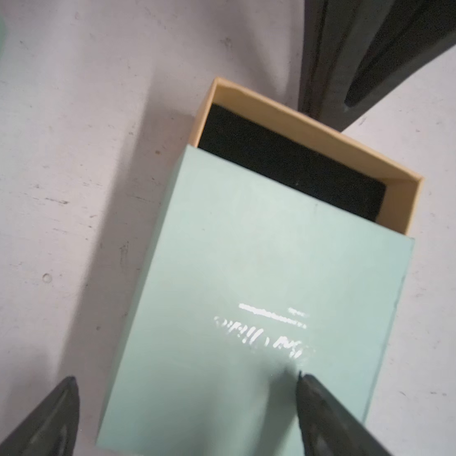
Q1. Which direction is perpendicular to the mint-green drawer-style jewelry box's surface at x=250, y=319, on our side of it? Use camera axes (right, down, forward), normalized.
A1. x=0.38, y=0.06, z=-0.92

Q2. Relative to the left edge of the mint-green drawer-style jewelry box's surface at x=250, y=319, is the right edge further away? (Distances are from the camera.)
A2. Yes.

